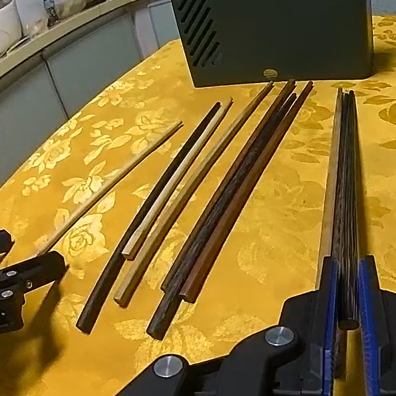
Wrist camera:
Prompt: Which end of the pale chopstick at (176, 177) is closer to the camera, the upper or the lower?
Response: lower

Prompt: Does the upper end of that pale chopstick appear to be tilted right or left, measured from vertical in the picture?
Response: right

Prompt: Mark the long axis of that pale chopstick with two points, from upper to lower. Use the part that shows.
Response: (233, 99) and (126, 260)

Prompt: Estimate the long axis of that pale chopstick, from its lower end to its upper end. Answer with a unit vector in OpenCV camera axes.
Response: x=0.38, y=-0.66, z=0.65

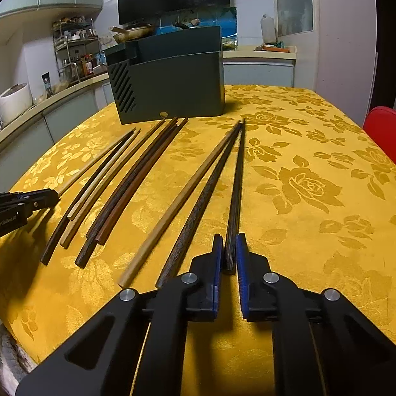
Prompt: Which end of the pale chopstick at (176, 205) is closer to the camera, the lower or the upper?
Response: lower

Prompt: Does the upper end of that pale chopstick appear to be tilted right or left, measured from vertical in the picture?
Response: right

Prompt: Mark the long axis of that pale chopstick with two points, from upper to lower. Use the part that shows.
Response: (237, 126) and (121, 287)

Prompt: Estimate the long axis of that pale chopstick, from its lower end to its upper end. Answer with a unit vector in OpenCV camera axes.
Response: x=0.44, y=-0.66, z=0.61

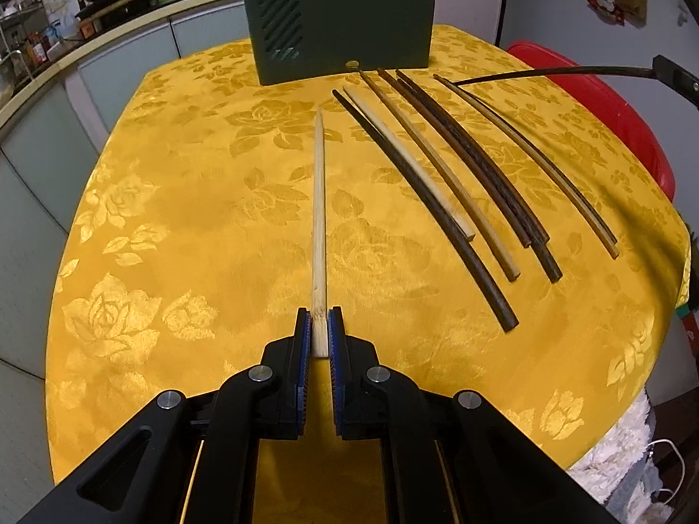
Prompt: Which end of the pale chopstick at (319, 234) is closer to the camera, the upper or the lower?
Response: lower

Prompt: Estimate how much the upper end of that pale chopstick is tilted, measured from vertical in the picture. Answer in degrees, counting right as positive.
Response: 0

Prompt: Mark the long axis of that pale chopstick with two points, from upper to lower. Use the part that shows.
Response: (320, 110) and (318, 358)

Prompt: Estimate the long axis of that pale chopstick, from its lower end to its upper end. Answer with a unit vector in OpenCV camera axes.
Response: x=-0.05, y=-0.85, z=0.53

